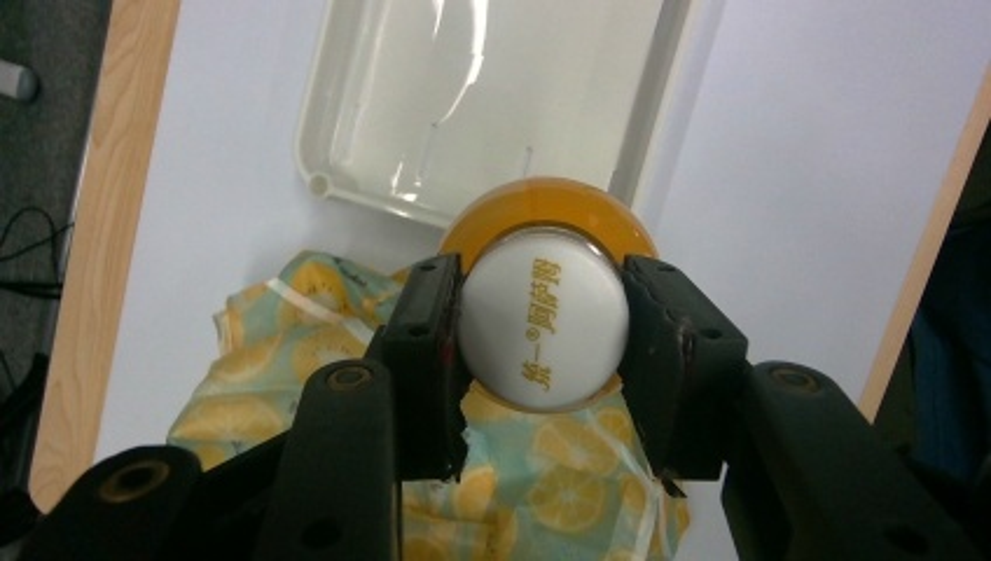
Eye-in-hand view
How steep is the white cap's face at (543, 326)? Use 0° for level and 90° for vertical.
7°
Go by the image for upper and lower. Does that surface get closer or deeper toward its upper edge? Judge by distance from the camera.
closer
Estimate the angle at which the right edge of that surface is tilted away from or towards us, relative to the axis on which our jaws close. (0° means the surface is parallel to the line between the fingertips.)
6° towards
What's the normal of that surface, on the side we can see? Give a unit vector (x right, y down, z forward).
[-0.11, 0.18, -0.98]
